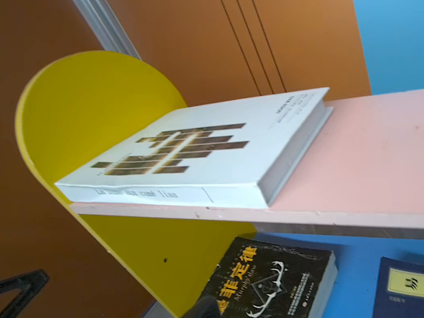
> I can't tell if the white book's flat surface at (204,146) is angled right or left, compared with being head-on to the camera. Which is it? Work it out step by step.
Normal (right, down, forward): x=-0.46, y=-0.80, z=-0.38
Result: left
